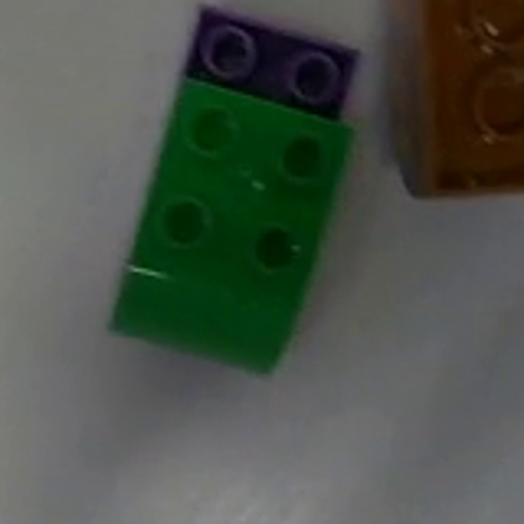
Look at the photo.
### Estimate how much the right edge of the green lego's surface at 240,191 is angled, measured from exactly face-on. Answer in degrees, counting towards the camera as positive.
-5

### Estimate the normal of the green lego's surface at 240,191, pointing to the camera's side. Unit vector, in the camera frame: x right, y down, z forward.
(0.10, 0.04, -0.99)

